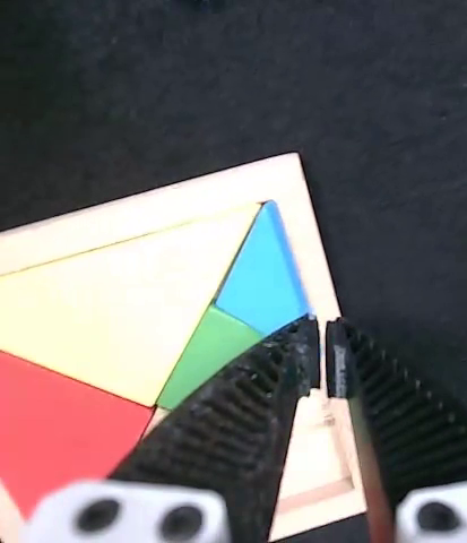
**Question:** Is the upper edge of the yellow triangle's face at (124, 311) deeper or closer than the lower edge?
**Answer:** closer

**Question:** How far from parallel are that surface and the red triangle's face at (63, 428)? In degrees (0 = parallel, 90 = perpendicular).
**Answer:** 2 deg

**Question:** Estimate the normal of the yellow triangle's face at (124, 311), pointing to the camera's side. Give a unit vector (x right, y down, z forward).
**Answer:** [-0.04, 0.26, -0.96]

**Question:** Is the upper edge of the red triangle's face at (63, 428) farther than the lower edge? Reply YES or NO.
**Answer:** NO

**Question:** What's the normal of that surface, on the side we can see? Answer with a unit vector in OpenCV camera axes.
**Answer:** [-0.05, 0.29, -0.96]

